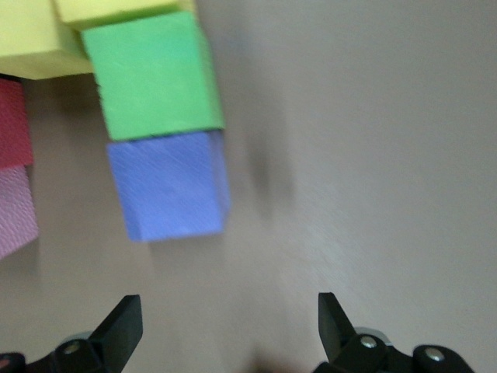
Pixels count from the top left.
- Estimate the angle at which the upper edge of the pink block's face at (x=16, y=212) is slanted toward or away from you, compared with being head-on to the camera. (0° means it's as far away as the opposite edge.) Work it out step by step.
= Normal (right, down, forward): [1.00, 0.00, 0.06]
Result: Toward by 1 deg
